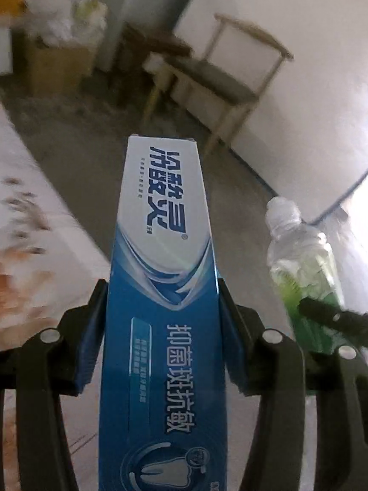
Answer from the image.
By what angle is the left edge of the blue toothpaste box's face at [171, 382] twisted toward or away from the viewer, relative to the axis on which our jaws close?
toward by 3 degrees
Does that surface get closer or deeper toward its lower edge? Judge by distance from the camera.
closer
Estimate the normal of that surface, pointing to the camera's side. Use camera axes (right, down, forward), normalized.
x=0.14, y=-0.62, z=-0.77
